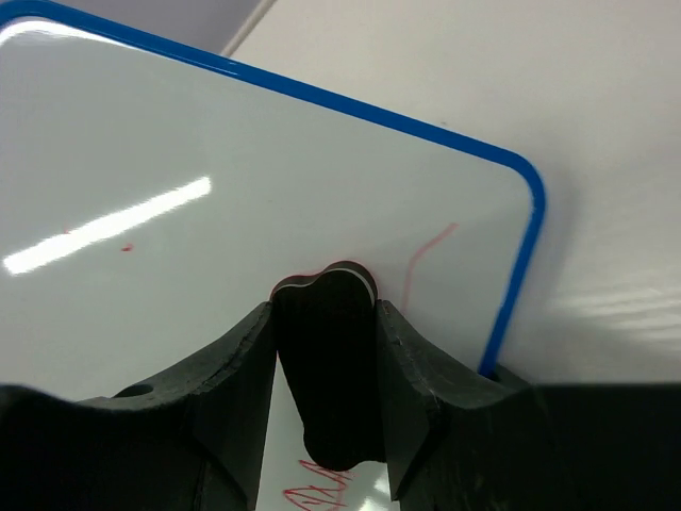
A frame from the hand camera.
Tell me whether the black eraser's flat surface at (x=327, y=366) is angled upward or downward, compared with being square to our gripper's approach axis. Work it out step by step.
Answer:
Normal (right, down, forward): [-0.13, 0.19, -0.97]
Fingers: [0.00, -0.76, 0.65]
Result: up
